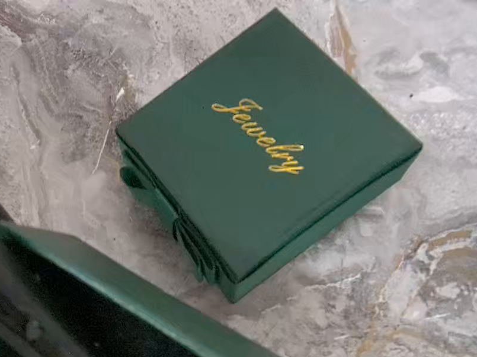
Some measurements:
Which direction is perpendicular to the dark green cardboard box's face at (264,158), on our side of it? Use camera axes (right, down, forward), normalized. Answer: (0.06, -0.58, -0.82)
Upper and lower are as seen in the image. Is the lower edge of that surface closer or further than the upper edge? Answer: Closer.
